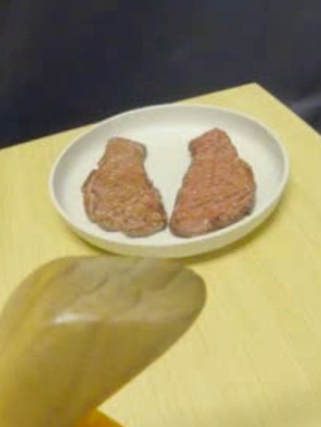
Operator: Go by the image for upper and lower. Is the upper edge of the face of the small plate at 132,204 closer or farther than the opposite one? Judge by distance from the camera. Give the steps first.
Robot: Normal (right, down, forward): [-0.15, -0.71, -0.69]
Result: farther
